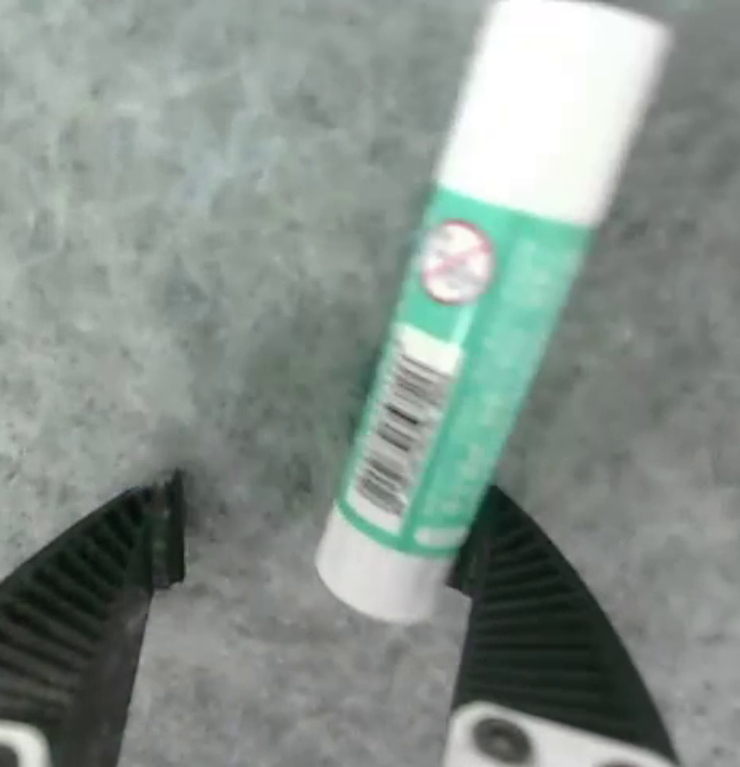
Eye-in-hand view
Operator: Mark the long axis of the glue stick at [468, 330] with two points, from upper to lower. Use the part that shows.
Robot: [584, 1] and [368, 615]
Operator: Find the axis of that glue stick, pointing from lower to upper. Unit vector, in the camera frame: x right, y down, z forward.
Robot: x=0.28, y=-0.91, z=-0.32
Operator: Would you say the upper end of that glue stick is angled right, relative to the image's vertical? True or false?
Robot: True
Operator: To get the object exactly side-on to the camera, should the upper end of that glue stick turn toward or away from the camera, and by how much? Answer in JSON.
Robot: {"turn": "away", "degrees": 15}
